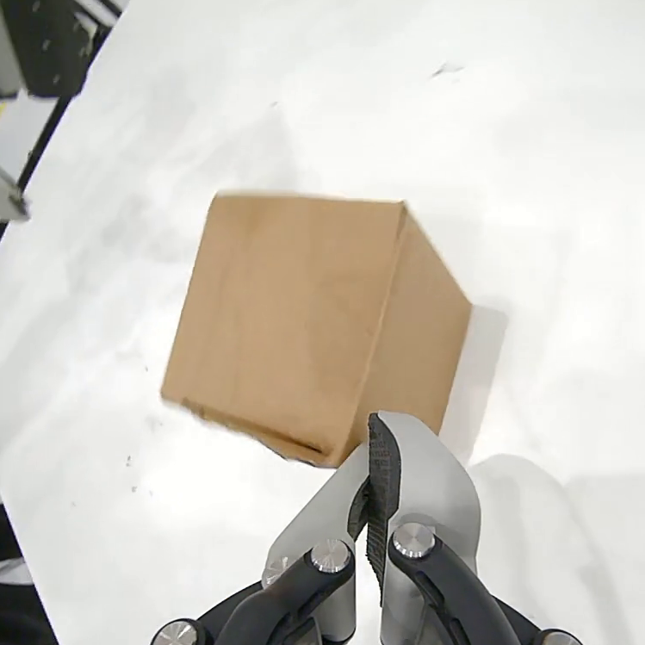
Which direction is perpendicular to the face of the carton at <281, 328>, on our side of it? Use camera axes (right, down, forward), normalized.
[-0.53, -0.25, -0.81]
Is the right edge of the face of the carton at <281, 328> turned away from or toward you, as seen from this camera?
Toward.
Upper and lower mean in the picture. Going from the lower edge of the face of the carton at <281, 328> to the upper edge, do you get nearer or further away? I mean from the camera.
Further away.
